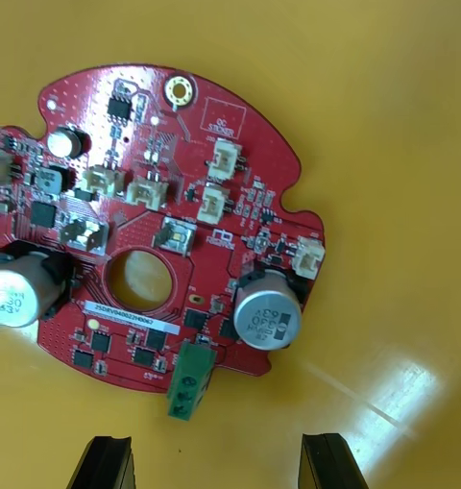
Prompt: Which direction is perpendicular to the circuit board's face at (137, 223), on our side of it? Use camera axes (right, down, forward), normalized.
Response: (-0.05, 0.30, -0.95)

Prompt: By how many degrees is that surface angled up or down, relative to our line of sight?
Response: down by 15 degrees

